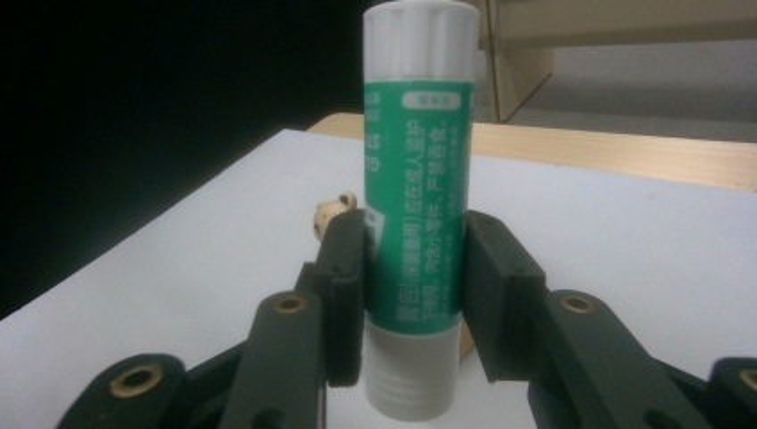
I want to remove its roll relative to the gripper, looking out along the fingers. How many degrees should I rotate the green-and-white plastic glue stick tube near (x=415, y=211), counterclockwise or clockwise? turn it CCW by 1°
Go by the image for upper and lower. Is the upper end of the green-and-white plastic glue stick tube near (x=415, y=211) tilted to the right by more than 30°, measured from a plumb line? no
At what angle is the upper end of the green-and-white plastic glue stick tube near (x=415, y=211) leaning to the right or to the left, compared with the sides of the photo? right by 3°
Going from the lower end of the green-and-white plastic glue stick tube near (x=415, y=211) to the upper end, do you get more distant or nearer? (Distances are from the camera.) nearer
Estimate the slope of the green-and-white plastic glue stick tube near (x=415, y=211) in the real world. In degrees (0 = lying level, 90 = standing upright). 62°
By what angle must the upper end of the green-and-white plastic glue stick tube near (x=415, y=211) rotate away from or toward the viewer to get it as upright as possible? turn it toward the viewer by 23°
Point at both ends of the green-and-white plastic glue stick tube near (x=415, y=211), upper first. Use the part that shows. (x=425, y=0) and (x=405, y=420)
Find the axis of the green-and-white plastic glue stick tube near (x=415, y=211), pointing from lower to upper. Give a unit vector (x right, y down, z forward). (0.02, -0.97, -0.24)
